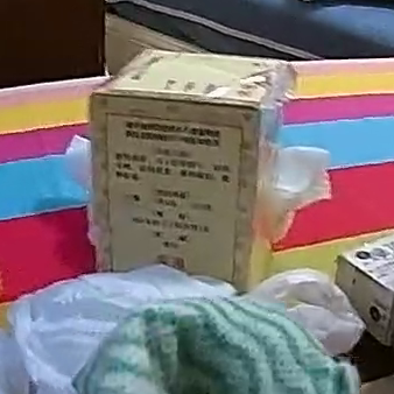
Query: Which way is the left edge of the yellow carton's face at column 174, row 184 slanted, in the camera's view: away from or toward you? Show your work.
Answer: Normal (right, down, forward): x=-0.18, y=0.39, z=-0.90
Result: Away from me
